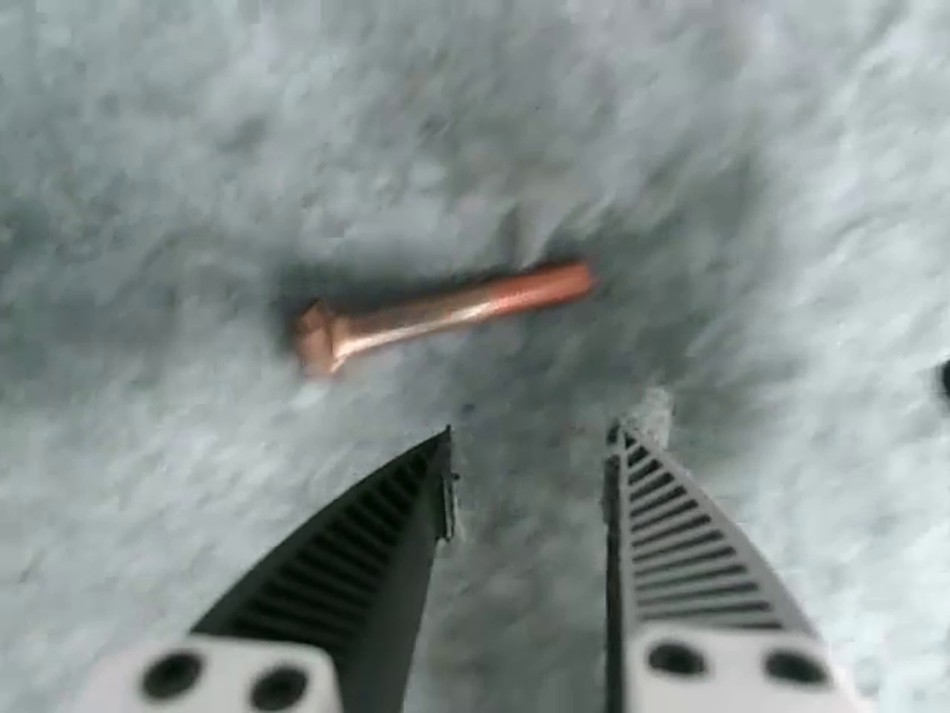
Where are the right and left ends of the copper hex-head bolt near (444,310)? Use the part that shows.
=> (592,273) and (294,348)
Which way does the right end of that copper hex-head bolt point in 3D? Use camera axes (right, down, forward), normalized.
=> [0.91, -0.26, 0.31]
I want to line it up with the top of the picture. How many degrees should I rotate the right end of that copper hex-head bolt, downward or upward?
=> turn it 14 deg down
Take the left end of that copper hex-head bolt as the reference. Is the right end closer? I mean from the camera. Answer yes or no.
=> no
